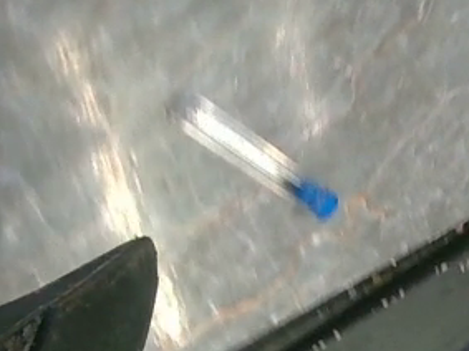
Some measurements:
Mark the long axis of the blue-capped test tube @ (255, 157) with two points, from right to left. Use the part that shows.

(335, 212) and (173, 99)

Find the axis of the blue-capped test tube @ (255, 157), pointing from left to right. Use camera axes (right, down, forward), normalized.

[0.73, 0.49, 0.47]

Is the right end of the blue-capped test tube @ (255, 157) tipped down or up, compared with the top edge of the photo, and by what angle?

Down by 35 deg.

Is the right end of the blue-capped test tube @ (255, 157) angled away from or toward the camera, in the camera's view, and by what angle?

Away from the camera by 29 deg.

